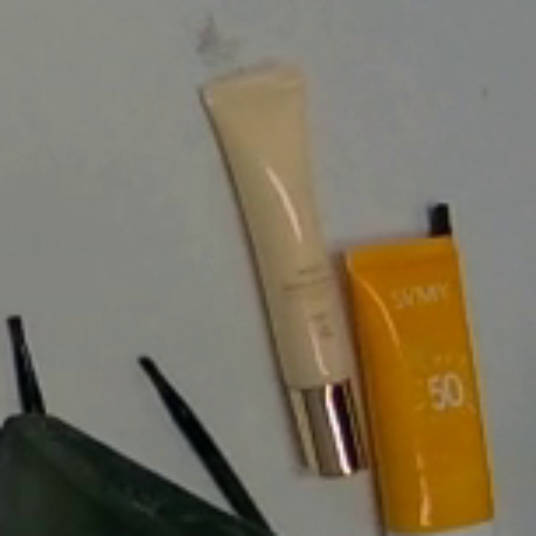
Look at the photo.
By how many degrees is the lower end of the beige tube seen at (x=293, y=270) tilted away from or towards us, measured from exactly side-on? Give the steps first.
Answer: Ends: lower (x=339, y=475); upper (x=248, y=69)
Axis, upper to lower (right, down, forward): (0.20, 0.97, 0.15)
Result: 9 degrees away from us
